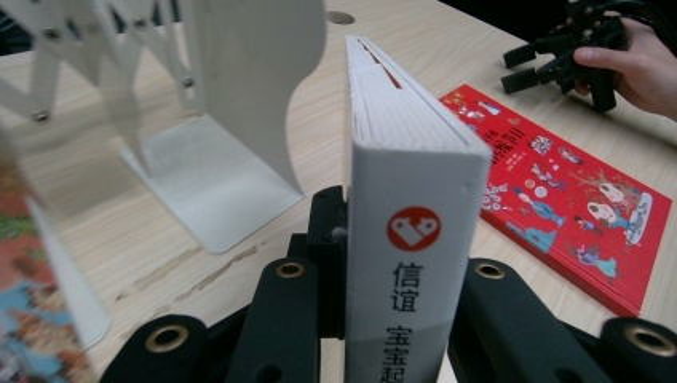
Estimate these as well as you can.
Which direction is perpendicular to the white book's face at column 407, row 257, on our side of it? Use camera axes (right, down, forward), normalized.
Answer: [-0.04, 0.48, -0.88]
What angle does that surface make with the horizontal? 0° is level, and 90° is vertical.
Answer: 72°
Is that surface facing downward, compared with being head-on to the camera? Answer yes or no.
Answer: yes
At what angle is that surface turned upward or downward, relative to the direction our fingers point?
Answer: downward by 10°
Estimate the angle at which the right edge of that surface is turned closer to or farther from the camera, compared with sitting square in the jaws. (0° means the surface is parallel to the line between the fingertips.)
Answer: closer to the camera by 2°
